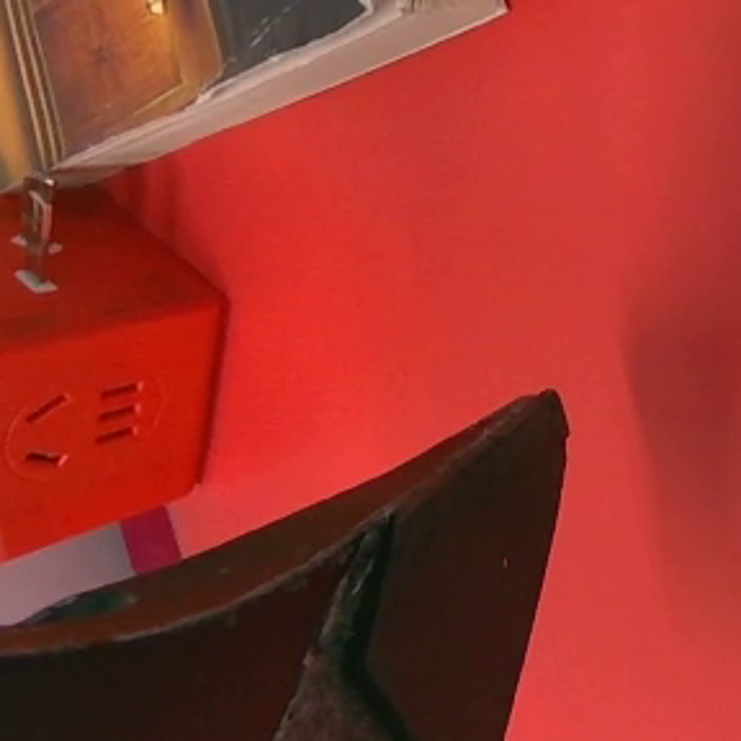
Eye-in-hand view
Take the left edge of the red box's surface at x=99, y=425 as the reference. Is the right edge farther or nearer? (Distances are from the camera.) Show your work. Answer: Normal (right, down, forward): x=0.62, y=0.51, z=-0.60
Result: Farther
